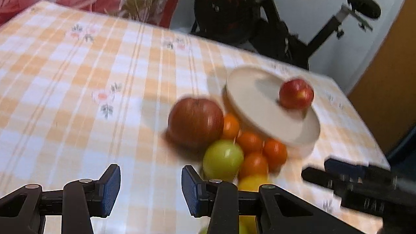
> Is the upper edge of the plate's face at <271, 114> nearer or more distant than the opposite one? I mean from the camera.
More distant
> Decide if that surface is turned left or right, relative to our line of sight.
Right
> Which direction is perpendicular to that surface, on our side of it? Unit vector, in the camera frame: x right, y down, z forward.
x=0.37, y=-0.66, z=-0.65
